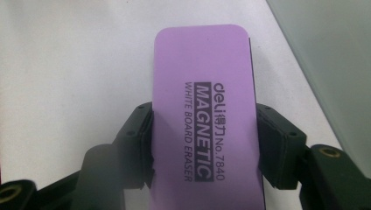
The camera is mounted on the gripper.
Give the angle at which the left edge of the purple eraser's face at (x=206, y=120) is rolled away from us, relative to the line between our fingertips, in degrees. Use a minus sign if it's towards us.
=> 5
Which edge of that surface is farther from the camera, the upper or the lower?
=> Upper.
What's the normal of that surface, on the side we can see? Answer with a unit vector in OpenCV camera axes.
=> (-0.08, -0.25, -0.97)
